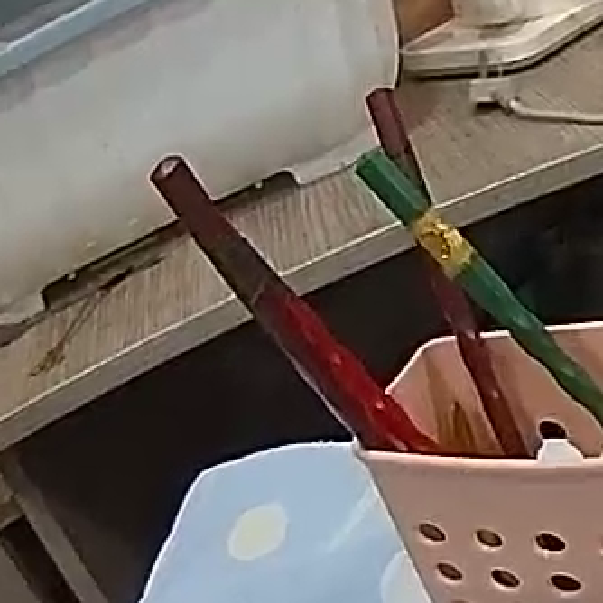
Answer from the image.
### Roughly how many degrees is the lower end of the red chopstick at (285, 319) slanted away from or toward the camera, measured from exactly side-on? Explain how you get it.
Ends: lower (421, 468); upper (157, 165)
Axis, upper to lower (right, down, forward): (0.55, 0.61, 0.57)
Result: Away from the camera by 36 degrees

